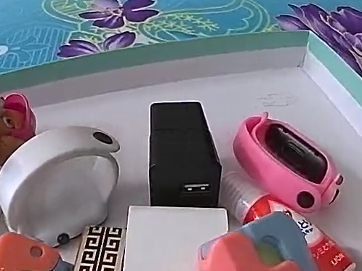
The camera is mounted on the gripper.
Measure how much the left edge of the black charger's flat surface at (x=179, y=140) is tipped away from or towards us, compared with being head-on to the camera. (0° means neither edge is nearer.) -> towards by 2 deg
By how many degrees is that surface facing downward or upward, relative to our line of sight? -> up by 52 deg
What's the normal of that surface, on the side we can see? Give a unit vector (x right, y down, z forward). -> (0.02, -0.79, -0.61)
